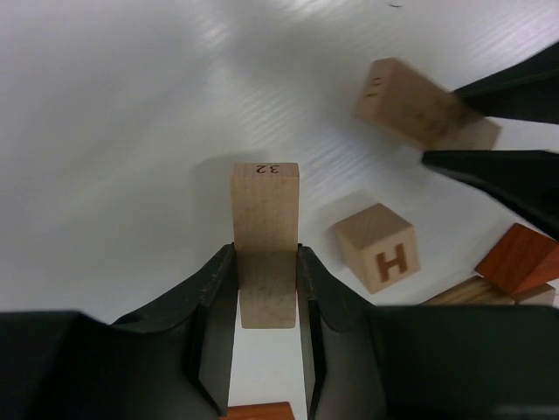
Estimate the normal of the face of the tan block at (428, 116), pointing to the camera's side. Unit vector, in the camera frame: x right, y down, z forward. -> x=0.34, y=0.36, z=-0.87
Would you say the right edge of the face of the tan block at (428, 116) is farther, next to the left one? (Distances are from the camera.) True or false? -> True.
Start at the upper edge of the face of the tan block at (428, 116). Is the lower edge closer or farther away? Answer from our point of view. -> Farther away.
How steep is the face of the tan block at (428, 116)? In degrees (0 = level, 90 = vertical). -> 3°.
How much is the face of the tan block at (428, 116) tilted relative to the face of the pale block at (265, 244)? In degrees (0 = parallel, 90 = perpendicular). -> 18°.
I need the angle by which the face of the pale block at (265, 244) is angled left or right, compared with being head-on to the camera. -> 0°.
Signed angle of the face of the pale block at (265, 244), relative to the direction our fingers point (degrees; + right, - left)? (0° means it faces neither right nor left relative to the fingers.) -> 3
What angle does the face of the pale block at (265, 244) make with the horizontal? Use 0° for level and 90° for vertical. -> 15°.
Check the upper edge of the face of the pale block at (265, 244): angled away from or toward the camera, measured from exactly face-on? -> Toward the camera.
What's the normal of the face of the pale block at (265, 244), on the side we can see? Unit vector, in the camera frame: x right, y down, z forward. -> x=0.04, y=0.46, z=-0.89
